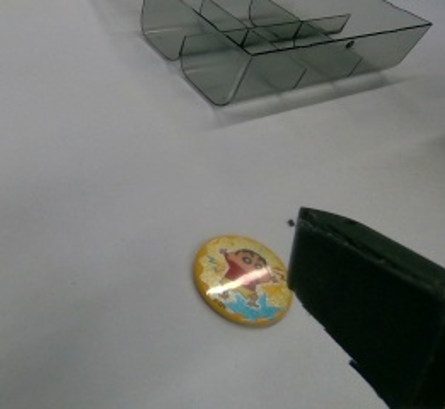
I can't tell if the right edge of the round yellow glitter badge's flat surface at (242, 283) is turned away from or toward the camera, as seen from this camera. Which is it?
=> away from the camera
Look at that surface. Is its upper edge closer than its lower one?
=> no
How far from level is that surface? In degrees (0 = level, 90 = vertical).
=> 4°
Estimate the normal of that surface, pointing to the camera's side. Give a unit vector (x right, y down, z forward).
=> [0.35, -0.57, -0.74]
